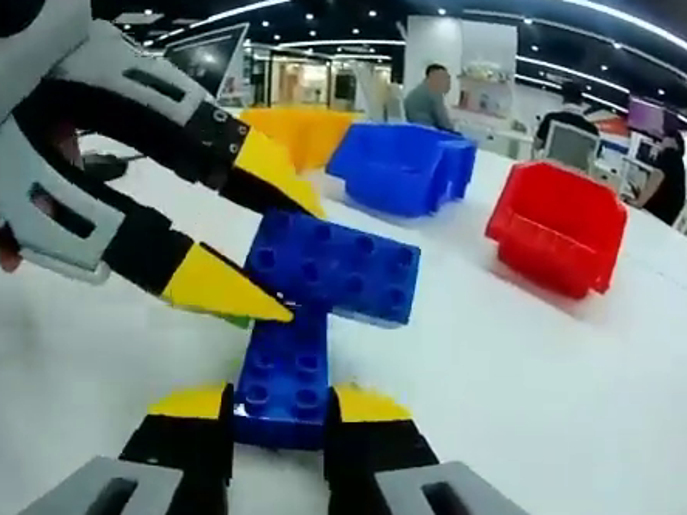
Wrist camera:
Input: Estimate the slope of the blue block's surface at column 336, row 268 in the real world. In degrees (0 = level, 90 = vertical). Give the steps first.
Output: Normal (right, down, forward): (0.11, -0.25, -0.96)
Up: (0.13, -0.87, -0.48)
Result: 46°
